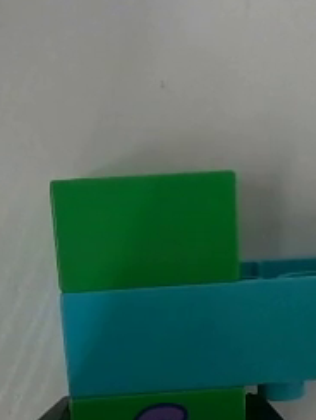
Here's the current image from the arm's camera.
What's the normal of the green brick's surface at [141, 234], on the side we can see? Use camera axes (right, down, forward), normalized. (0.03, 0.04, -1.00)
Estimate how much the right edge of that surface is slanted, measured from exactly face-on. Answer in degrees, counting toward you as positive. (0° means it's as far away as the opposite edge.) -1
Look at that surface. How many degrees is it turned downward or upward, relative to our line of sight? 4° down
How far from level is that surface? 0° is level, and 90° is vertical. 1°
